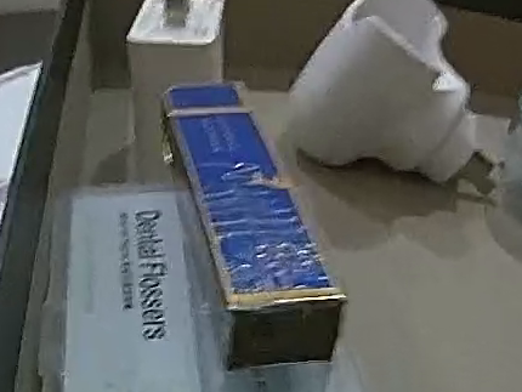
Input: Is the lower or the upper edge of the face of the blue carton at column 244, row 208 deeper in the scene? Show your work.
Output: Normal (right, down, forward): [0.06, -0.82, -0.57]
Result: upper
